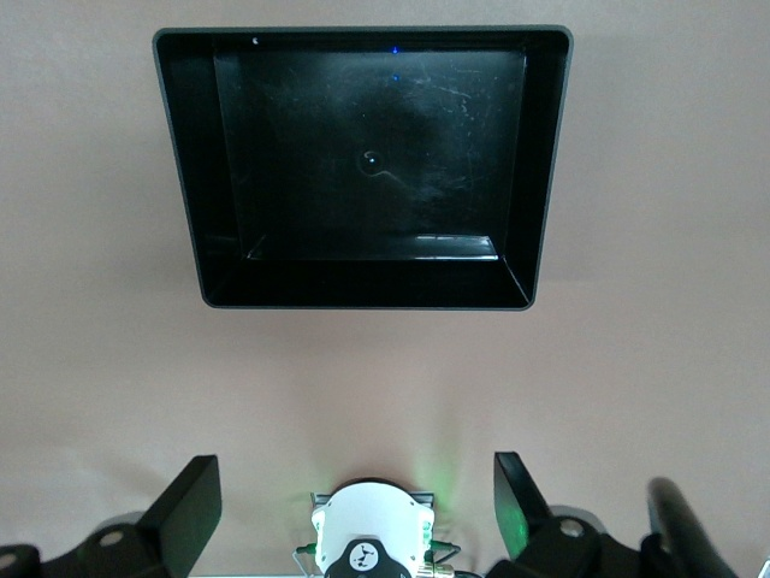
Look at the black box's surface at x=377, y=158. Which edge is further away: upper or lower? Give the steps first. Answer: Normal (right, down, forward): x=-0.04, y=0.45, z=-0.89
Result: Lower.
